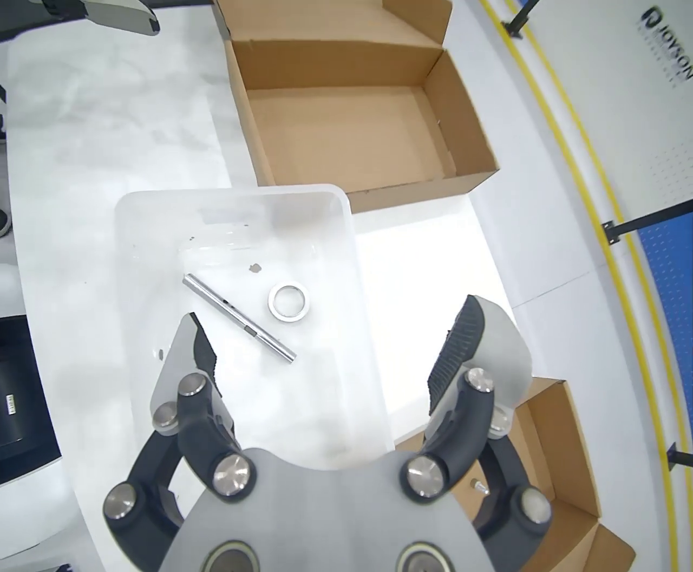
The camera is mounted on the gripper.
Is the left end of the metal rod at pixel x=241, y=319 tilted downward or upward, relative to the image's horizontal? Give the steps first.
Ends: left x=183, y=276; right x=294, y=359
Result: up

